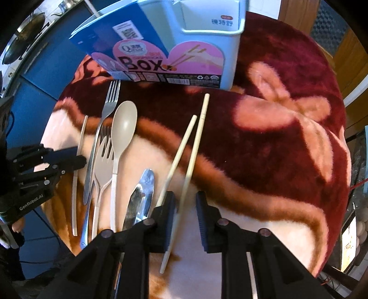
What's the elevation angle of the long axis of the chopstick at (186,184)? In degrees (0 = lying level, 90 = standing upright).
1 degree.
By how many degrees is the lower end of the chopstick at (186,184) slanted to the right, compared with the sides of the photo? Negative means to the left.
-14
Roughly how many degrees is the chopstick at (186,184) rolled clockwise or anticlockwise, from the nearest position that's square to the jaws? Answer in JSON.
{"direction": "clockwise", "degrees": 15}
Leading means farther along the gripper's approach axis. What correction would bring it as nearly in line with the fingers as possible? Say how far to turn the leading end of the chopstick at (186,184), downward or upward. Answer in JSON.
{"turn": "down", "degrees": 68}
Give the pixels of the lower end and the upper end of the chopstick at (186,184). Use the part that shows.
(162,273) and (208,93)
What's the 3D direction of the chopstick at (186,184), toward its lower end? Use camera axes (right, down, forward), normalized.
x=-0.24, y=0.95, z=-0.19
